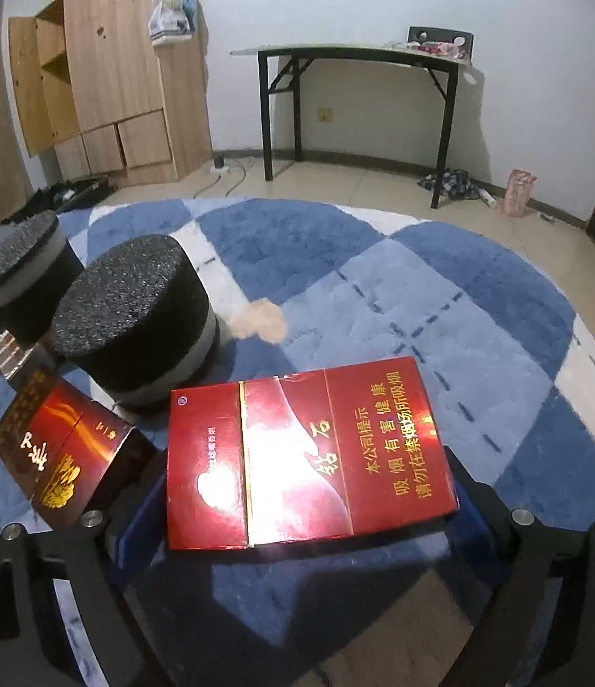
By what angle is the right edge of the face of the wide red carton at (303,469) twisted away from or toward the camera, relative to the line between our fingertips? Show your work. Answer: Normal (right, down, forward): [-0.11, -0.60, -0.80]
Line between the fingertips: [1.00, 0.00, -0.02]
Result: 5 degrees toward the camera
